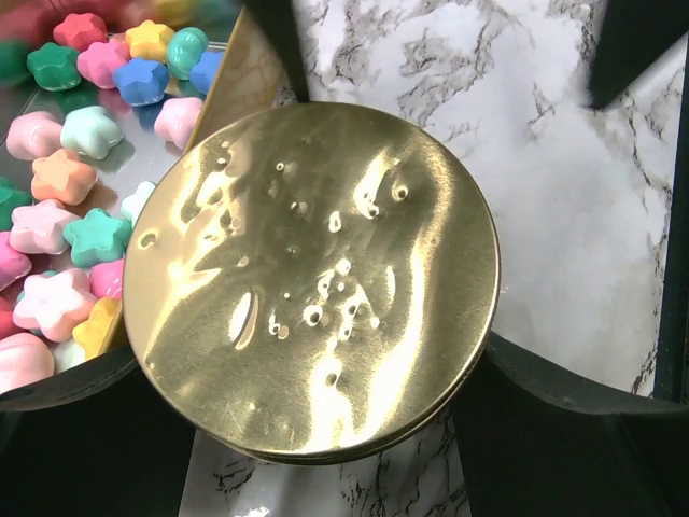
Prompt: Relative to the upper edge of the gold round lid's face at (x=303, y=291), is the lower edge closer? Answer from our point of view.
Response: yes

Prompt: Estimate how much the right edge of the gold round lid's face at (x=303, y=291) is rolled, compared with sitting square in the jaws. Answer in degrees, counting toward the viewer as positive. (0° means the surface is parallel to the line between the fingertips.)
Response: 1

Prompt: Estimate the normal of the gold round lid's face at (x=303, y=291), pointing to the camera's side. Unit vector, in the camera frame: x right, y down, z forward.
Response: [-0.03, -0.39, -0.92]

